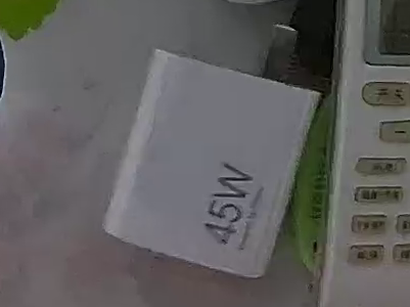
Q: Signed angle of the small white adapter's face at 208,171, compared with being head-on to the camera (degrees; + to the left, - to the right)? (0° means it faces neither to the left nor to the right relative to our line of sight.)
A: 5
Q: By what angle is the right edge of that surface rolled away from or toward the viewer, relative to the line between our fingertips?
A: Toward the viewer by 1 deg.
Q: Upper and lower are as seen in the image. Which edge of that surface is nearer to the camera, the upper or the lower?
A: The upper edge.
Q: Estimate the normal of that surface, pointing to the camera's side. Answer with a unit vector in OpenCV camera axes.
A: x=-0.09, y=0.14, z=-0.99
